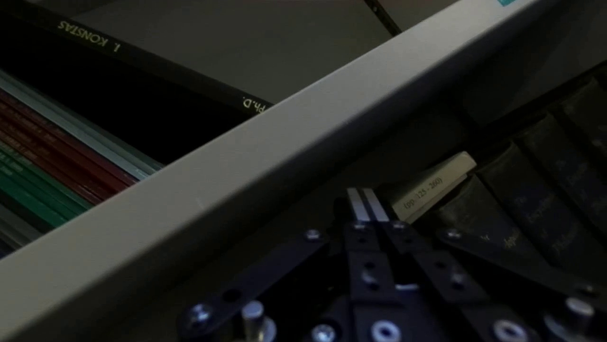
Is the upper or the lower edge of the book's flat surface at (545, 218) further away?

the upper edge

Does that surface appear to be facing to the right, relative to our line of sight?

yes

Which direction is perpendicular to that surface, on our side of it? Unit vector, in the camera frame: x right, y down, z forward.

x=0.22, y=-0.27, z=-0.94

